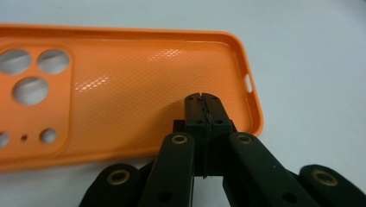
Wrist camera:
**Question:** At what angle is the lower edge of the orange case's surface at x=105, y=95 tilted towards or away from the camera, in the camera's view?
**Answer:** 24 deg towards.

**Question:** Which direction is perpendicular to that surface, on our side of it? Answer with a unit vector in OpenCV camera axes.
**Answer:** x=0.21, y=-0.36, z=-0.91

